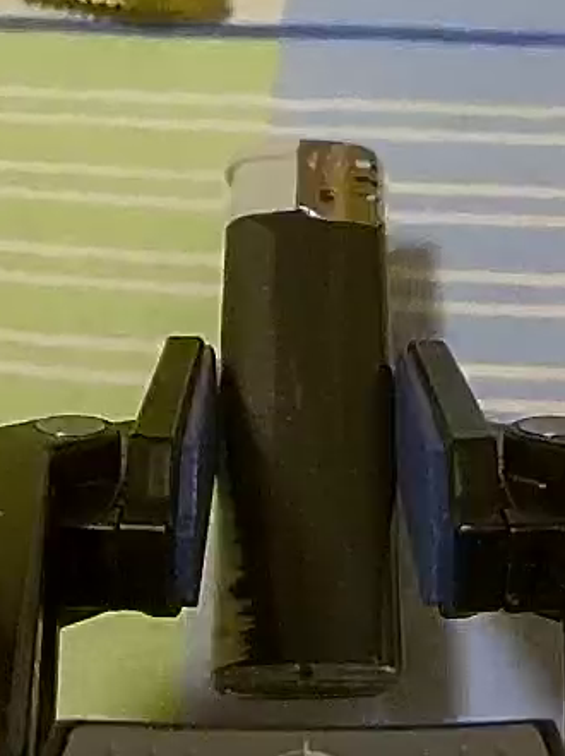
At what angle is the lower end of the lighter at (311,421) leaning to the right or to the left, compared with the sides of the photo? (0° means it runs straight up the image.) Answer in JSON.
{"direction": "right", "degrees": 1}
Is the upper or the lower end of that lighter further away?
upper
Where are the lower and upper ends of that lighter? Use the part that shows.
(315,697) and (307,143)
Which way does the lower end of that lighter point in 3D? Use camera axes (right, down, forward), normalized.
[0.00, 0.85, -0.52]
